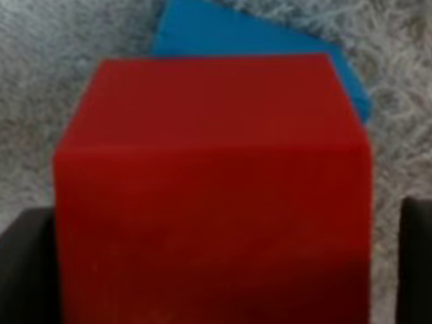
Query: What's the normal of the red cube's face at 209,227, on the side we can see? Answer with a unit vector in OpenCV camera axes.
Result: [0.01, 0.30, -0.95]
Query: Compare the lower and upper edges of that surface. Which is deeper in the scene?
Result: the lower edge
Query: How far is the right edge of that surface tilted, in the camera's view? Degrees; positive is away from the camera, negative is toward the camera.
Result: 0
